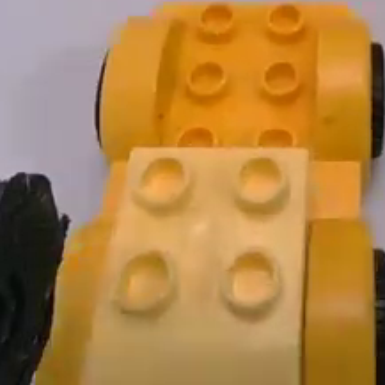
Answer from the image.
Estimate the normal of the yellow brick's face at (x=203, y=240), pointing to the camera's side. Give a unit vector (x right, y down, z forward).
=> (-0.20, -0.41, -0.89)
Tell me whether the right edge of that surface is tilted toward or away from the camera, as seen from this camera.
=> Toward the camera
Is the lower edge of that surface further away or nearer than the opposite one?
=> Nearer
